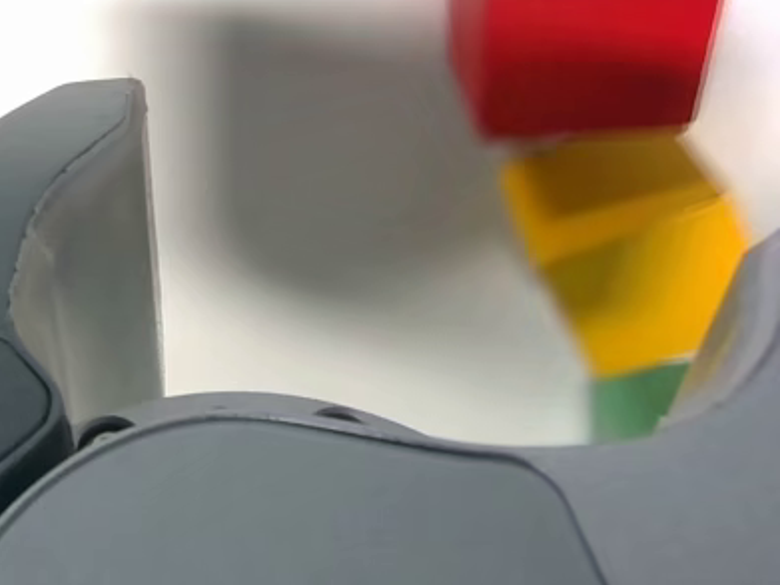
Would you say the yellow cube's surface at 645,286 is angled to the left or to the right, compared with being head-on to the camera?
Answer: To the right
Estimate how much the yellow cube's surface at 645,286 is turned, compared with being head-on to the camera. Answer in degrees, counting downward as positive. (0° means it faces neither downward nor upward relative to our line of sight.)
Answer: 37
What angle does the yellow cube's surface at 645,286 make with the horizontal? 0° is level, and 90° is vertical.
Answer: 6°
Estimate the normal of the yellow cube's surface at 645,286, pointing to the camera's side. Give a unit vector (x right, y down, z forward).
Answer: x=0.14, y=0.58, z=-0.80
